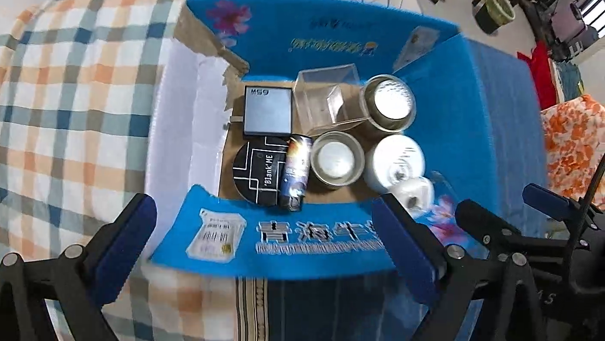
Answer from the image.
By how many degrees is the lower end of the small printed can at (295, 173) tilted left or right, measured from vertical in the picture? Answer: 10° left
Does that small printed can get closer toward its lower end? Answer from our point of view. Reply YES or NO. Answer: YES
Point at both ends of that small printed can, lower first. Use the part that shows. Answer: (289, 210) and (302, 135)
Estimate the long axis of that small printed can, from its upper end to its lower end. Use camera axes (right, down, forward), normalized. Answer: [-0.15, 0.96, -0.25]
